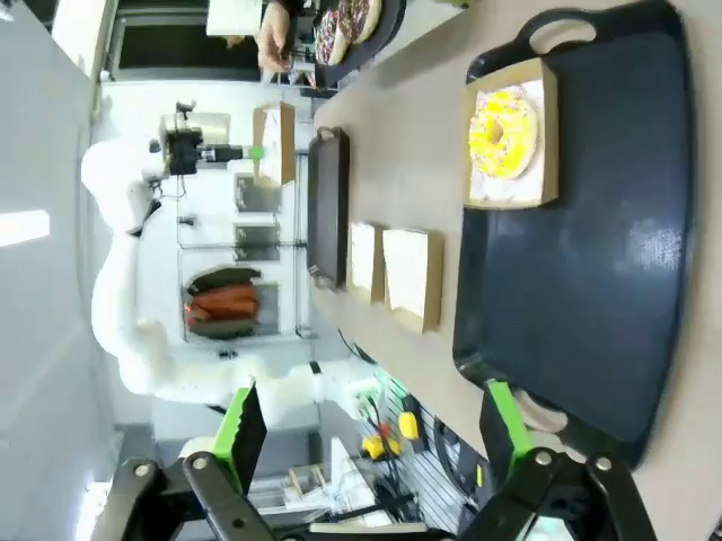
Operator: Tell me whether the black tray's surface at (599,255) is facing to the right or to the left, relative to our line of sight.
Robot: to the left
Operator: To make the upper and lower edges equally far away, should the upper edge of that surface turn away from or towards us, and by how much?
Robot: 0°
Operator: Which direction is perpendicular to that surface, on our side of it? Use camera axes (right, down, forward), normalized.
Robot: [-0.93, 0.03, -0.38]
